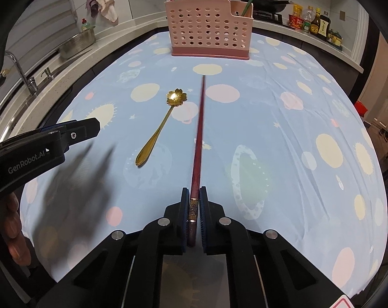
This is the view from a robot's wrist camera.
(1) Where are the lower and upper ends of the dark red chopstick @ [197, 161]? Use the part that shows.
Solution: [190, 246] and [204, 75]
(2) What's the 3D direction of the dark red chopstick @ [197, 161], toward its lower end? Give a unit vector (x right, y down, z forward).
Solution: [-0.08, 0.83, -0.55]
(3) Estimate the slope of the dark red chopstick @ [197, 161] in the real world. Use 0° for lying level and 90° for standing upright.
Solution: 2 degrees
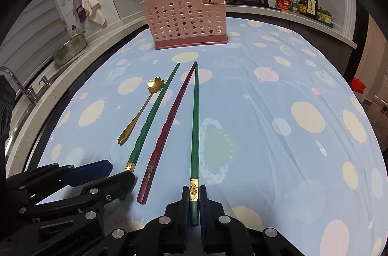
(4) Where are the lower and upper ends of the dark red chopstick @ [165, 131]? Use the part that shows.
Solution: [140, 203] and [196, 61]
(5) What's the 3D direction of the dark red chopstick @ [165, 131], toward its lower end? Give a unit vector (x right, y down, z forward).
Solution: [-0.21, 0.77, -0.60]
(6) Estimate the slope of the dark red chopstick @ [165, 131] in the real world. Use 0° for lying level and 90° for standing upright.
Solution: 1 degree
